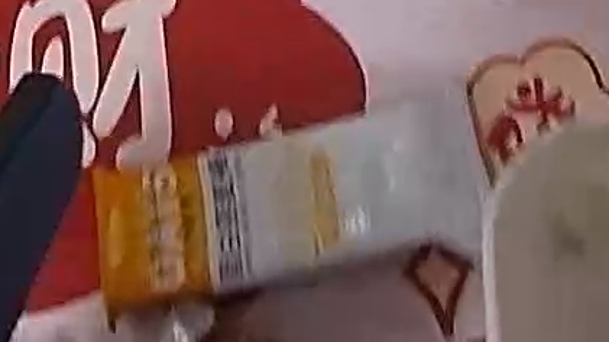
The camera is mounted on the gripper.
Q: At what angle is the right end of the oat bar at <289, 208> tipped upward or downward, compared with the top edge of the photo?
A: Upward by 16°
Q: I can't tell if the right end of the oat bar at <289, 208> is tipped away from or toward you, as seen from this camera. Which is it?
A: Toward me
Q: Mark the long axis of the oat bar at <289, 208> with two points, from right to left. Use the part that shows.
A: <486, 145> and <89, 260>
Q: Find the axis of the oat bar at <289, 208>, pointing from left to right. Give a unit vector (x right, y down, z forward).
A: (0.93, -0.30, -0.22)
